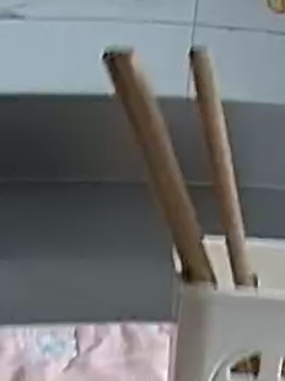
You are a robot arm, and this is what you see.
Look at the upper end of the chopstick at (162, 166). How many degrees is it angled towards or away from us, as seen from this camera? 28 degrees towards us
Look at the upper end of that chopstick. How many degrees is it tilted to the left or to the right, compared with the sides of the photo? 20 degrees to the left
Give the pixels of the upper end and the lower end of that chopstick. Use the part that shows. (118, 46) and (205, 288)
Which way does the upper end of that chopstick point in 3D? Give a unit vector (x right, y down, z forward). x=-0.31, y=-0.82, z=-0.48
